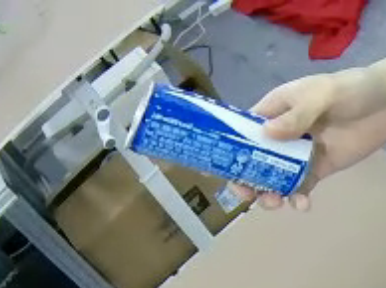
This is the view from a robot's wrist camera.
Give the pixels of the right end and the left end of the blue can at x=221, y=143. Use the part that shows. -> x=304, y=177 and x=136, y=112
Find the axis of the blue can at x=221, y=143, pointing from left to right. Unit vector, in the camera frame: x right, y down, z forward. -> [0.92, 0.38, 0.13]
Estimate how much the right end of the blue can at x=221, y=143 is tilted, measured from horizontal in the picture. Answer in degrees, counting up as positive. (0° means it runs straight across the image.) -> -21
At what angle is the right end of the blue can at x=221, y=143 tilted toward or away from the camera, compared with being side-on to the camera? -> away by 9°
